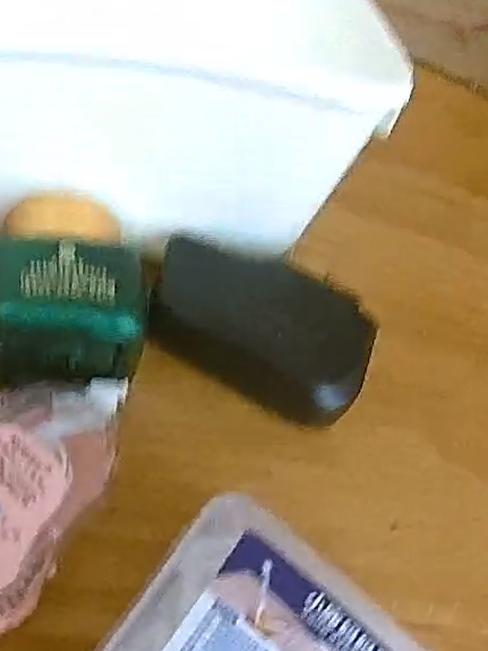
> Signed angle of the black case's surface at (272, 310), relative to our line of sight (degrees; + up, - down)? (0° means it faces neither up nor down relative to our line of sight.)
32
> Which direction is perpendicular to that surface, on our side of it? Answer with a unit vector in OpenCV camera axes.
[0.25, -0.50, -0.83]
